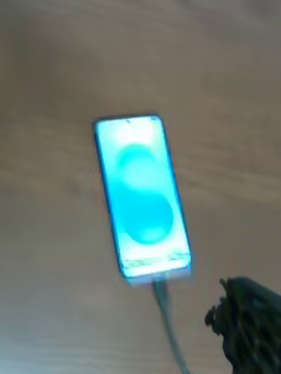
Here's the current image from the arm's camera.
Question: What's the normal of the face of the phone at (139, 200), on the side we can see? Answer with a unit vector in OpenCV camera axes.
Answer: [0.39, -0.15, -0.91]

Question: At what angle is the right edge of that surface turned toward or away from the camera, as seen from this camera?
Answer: Away by 23°

